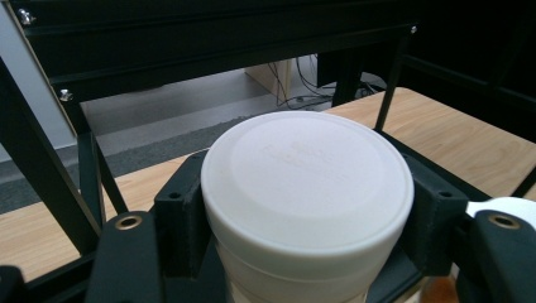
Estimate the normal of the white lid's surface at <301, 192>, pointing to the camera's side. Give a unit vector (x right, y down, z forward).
x=0.00, y=-0.74, z=-0.67
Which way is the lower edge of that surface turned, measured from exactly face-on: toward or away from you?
toward me
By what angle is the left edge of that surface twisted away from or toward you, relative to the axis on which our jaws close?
0 deg
